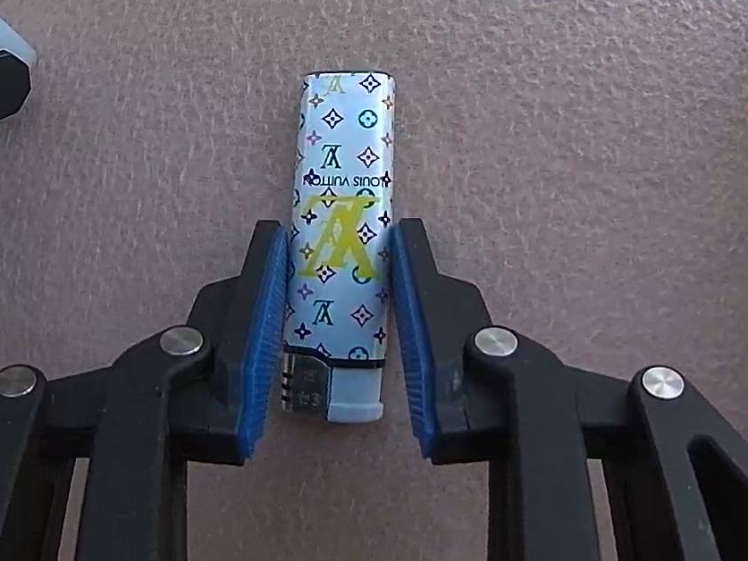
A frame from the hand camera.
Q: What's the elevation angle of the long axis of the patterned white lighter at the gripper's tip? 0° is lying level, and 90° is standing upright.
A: 4°
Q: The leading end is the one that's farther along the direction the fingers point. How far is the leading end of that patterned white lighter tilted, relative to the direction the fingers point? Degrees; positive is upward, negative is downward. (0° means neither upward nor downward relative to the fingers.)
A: 52
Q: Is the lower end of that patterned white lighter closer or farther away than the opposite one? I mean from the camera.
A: Closer
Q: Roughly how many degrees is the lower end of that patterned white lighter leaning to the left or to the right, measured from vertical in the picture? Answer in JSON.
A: {"direction": "left", "degrees": 3}
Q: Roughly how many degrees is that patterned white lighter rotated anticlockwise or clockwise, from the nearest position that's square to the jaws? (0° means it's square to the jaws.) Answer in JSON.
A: {"direction": "clockwise", "degrees": 4}
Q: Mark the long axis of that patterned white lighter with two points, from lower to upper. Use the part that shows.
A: (x=328, y=423) and (x=348, y=69)
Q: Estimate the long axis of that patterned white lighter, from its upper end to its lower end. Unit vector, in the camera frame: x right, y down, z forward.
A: (-0.04, 1.00, -0.08)
